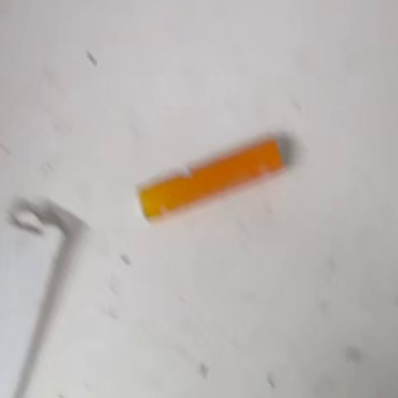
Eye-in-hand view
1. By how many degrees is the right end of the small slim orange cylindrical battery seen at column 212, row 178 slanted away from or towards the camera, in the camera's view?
towards the camera by 1°
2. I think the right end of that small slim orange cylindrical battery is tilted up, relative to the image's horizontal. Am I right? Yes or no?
yes
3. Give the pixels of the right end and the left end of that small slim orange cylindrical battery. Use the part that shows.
column 285, row 148 and column 141, row 207
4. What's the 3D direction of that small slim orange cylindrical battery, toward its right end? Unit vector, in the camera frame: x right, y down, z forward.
x=0.93, y=-0.35, z=-0.05
